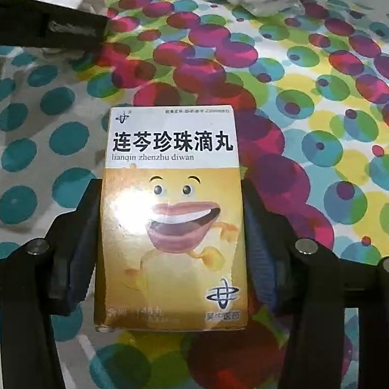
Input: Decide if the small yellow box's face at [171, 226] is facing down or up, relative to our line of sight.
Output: Up
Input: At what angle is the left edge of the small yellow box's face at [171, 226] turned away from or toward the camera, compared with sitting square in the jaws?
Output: 1 deg away
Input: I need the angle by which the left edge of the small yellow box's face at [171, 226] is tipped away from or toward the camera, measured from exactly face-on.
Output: 0 deg
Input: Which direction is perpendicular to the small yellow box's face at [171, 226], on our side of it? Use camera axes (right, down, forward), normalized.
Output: [0.06, -0.33, -0.94]
